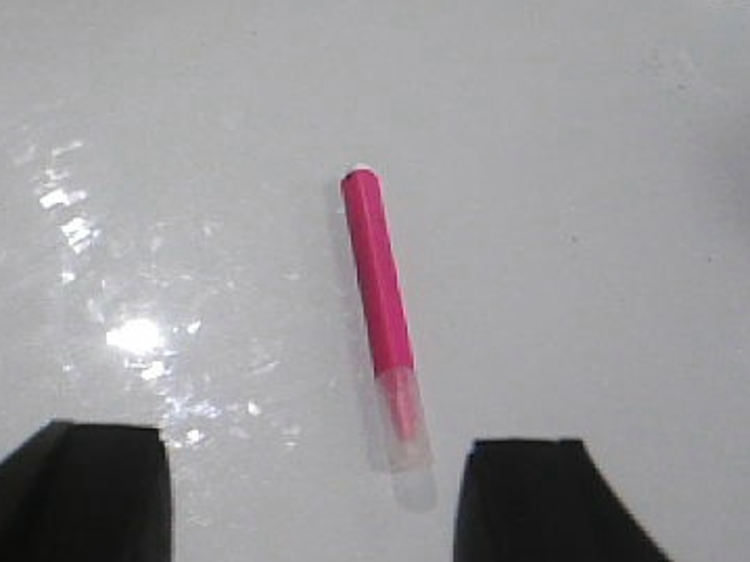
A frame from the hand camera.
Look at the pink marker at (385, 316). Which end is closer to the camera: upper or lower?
lower
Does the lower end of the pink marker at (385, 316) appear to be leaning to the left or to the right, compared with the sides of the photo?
right
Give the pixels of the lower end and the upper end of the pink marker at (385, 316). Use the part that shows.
(414, 468) and (356, 168)
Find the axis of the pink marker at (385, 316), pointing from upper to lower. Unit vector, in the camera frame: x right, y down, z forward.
(0.17, 0.88, -0.45)
